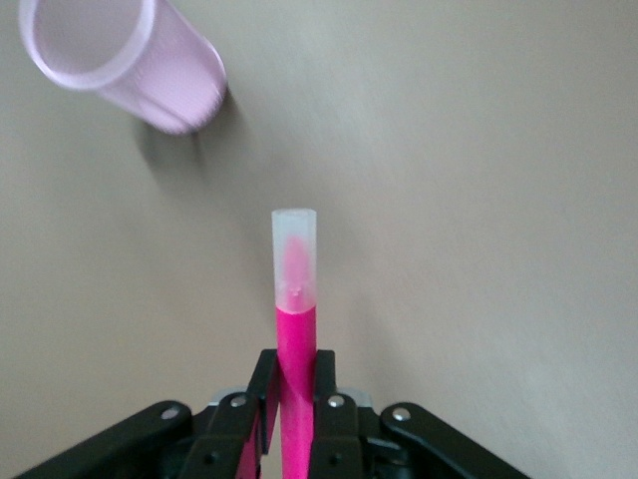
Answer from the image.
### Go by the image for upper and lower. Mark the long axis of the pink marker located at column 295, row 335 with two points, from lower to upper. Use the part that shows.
column 296, row 478 and column 294, row 209

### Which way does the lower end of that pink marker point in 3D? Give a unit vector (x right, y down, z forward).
(-0.01, 0.97, 0.24)

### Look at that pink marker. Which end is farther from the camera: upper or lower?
lower

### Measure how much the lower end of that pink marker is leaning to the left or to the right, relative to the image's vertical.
0 degrees

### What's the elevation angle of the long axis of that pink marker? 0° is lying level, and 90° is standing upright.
15 degrees

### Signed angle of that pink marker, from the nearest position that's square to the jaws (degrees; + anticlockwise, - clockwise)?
-2

